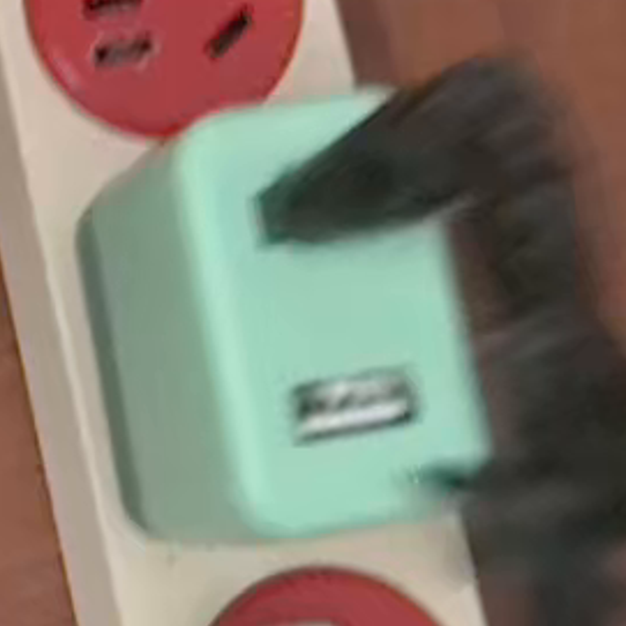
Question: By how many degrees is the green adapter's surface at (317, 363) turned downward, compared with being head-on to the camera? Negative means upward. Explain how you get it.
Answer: Normal (right, down, forward): (0.30, -0.07, -0.95)
Result: -2

